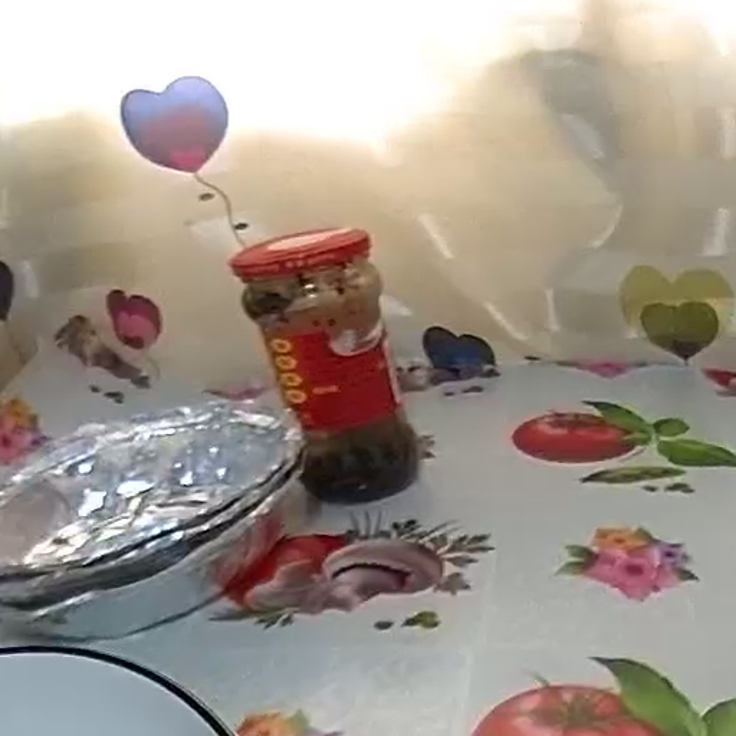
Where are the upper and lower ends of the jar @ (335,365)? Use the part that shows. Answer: (294,233) and (370,499)
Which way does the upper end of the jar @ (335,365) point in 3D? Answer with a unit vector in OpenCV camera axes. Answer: [-0.21, -0.93, -0.30]
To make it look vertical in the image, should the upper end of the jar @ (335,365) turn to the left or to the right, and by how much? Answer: Turn it 16° right.
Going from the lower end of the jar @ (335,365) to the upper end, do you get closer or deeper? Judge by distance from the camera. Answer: Closer.
